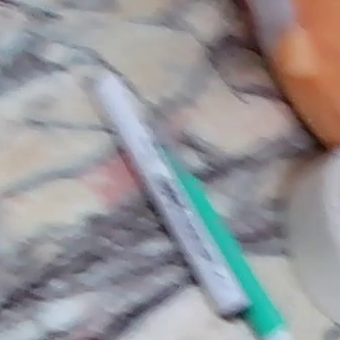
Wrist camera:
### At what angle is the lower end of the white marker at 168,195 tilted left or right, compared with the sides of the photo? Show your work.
Ends: lower 237,316; upper 104,74
Result: 29 degrees right

